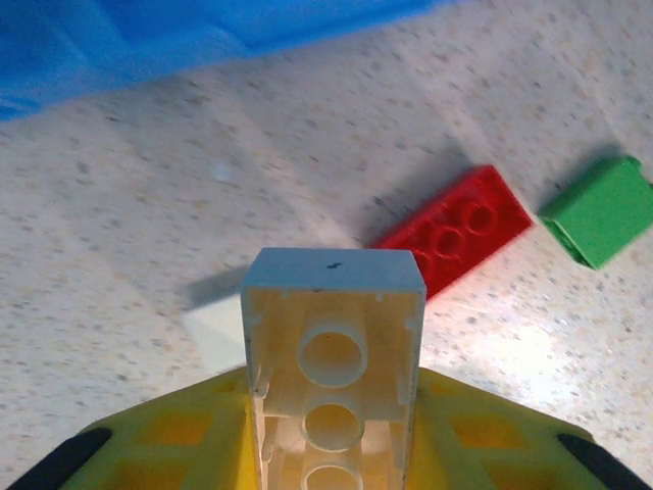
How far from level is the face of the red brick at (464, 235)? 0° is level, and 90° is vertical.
4 degrees

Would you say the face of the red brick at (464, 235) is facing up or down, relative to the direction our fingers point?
Up

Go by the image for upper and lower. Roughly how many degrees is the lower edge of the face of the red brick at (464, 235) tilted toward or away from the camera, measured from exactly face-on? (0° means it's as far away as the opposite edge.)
Away by 7 degrees

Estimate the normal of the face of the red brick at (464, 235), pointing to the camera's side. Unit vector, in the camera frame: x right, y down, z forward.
[-0.07, 0.15, -0.99]

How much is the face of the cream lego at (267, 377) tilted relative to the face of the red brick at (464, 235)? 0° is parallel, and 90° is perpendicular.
7 degrees

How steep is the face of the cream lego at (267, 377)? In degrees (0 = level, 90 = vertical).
6 degrees

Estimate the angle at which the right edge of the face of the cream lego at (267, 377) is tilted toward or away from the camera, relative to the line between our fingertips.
Toward by 4 degrees

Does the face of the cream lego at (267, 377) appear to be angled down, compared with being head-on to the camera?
Yes

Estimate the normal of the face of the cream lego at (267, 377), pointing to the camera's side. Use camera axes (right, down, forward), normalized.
[-0.09, 0.27, -0.96]

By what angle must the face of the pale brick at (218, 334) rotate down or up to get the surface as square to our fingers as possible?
Turn it down by 16 degrees

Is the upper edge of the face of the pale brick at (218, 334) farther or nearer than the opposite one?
Nearer

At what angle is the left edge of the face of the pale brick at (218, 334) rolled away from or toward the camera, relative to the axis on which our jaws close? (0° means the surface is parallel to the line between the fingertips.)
Toward by 1 degree

